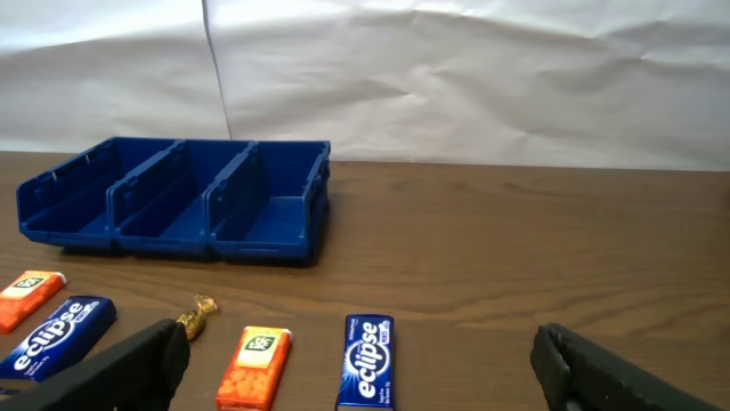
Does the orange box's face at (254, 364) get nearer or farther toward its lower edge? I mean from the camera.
Nearer
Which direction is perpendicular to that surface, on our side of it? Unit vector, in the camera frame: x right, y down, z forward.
x=0.01, y=-0.86, z=-0.50
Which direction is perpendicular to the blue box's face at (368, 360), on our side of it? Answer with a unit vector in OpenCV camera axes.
x=0.01, y=-0.86, z=-0.50
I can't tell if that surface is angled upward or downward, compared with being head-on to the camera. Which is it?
Up
